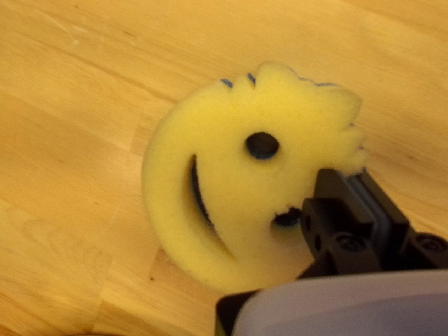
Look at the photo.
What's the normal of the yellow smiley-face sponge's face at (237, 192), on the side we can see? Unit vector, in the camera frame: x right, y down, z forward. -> (-0.19, 0.28, -0.94)
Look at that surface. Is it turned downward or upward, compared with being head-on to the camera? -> down
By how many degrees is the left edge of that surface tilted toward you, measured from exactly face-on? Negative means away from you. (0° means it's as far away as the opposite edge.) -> -9
